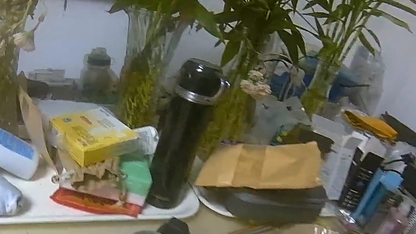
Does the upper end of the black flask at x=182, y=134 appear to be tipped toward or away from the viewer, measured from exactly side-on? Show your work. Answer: Ends: upper x=205, y=61; lower x=159, y=207
Axis, lower to upper (right, down, forward): [0.31, -0.89, -0.32]
Result: toward the viewer
